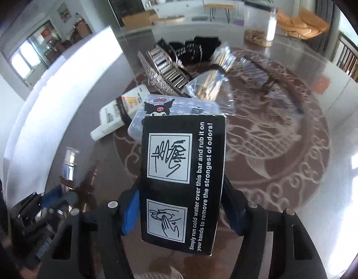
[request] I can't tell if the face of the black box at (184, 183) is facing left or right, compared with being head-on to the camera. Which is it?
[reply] left
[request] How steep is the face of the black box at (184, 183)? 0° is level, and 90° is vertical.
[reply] 19°
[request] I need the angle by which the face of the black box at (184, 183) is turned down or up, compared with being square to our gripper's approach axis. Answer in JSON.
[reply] {"direction": "up", "degrees": 21}
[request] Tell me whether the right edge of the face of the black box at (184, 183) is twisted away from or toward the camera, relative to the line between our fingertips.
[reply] toward
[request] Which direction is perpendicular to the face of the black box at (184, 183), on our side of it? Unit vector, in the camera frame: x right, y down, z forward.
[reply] (-0.27, -0.13, -0.95)
